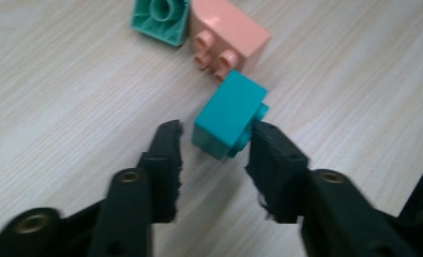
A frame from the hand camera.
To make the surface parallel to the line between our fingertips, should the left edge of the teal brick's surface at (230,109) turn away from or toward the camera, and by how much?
Turn it 4° away from the camera
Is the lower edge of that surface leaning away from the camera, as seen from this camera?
No
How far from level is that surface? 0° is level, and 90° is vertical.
2°
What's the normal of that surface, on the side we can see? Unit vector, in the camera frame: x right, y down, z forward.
(0.14, -0.31, -0.94)
